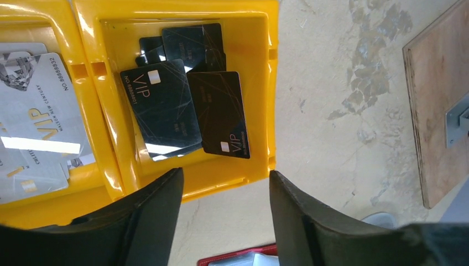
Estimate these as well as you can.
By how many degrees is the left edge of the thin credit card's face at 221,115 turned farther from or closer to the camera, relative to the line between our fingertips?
28 degrees farther

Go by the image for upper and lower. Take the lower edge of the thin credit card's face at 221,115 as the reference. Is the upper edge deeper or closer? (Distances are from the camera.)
closer

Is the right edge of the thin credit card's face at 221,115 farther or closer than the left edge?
closer

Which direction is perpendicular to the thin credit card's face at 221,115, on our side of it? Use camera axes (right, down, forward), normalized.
x=-0.48, y=0.45, z=-0.76

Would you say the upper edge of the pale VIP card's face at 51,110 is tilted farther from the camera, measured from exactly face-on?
no

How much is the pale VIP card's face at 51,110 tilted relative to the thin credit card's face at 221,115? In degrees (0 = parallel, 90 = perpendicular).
52 degrees

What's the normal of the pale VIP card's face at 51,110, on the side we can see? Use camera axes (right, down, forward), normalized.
x=0.41, y=0.43, z=-0.81

